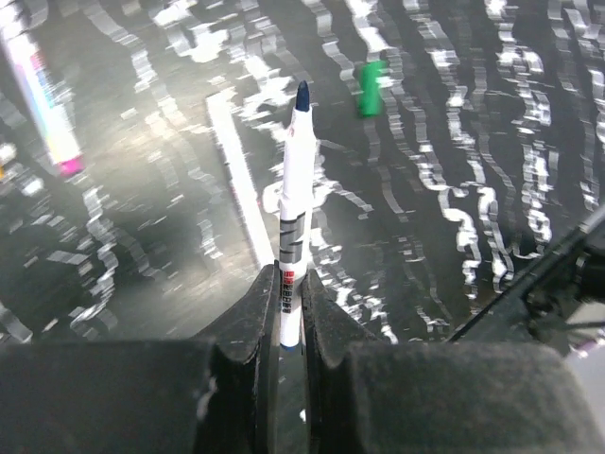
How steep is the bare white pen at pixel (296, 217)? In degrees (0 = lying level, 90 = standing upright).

30°

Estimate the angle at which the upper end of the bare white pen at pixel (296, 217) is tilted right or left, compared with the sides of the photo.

right by 3°

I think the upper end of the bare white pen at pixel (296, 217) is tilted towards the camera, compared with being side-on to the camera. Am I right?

yes

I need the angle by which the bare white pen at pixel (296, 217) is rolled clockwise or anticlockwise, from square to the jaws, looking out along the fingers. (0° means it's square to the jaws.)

clockwise by 2°

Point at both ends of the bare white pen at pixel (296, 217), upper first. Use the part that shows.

(302, 81) and (289, 349)

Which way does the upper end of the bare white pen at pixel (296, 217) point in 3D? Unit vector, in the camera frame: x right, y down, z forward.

x=0.05, y=-0.80, z=-0.60

